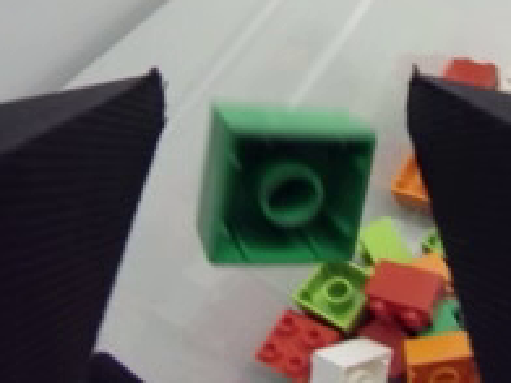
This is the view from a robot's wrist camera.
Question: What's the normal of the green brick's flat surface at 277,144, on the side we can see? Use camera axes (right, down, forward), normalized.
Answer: x=0.24, y=0.50, z=-0.83

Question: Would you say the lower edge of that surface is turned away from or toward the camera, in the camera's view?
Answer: Away from the camera.

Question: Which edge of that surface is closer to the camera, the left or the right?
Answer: The left edge.

